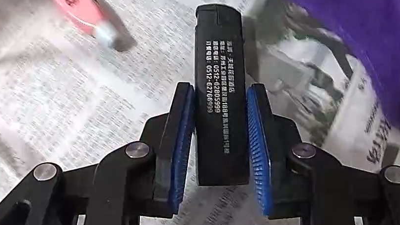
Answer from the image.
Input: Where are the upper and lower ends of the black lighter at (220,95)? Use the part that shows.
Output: (216,3) and (224,186)
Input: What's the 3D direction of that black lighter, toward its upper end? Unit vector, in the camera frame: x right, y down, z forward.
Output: [-0.02, -0.99, 0.17]
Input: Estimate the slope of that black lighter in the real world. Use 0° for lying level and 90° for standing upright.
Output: 2 degrees
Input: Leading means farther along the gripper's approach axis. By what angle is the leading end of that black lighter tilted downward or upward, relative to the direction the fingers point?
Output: up by 47 degrees
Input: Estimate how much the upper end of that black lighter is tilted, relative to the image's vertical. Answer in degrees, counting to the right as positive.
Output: -3
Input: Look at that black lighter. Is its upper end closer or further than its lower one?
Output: further
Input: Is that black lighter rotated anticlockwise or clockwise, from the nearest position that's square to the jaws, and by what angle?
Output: anticlockwise by 4 degrees
